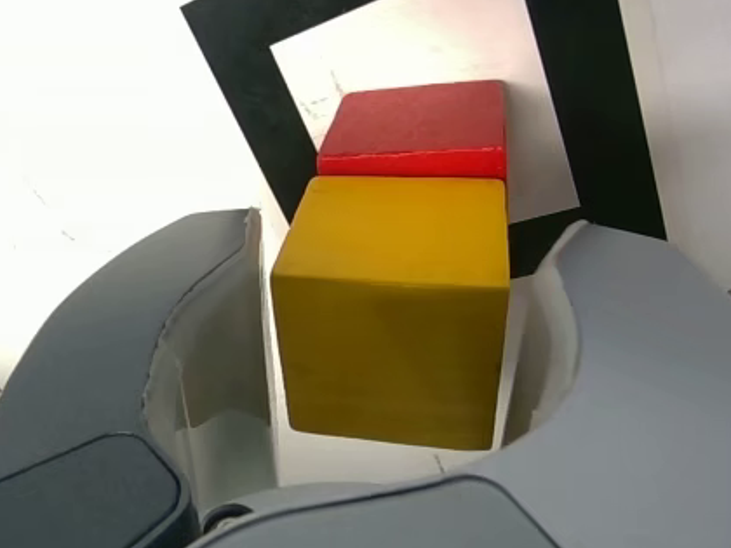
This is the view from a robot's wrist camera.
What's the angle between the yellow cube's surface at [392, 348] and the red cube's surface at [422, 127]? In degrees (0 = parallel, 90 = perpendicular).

84°

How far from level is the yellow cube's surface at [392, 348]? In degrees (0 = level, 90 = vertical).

6°

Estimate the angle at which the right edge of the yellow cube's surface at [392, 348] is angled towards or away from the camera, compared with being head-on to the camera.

8° towards

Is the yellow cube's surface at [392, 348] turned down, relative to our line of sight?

yes

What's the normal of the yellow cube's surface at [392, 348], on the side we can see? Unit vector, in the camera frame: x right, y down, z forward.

[-0.15, 0.48, -0.87]

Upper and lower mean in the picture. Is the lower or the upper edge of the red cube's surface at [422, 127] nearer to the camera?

lower

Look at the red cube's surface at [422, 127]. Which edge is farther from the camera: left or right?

left

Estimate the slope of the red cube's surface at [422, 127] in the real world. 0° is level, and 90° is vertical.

90°

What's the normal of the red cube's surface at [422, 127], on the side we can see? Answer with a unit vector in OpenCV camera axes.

[-0.10, -0.83, -0.55]

